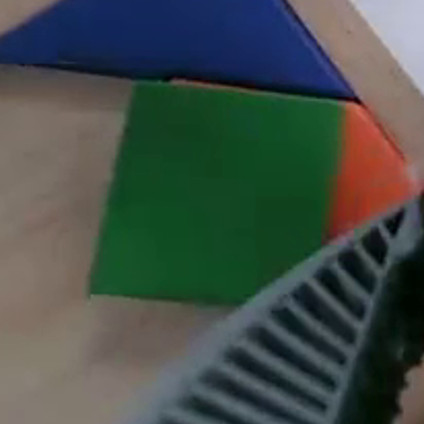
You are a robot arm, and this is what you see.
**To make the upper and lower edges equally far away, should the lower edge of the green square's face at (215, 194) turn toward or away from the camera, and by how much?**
Turn it away from the camera by 12°.

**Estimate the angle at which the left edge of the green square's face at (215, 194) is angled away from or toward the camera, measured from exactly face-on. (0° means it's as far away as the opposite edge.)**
Away by 13°.

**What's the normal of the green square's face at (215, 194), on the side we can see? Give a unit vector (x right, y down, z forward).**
(-0.22, -0.18, -0.96)

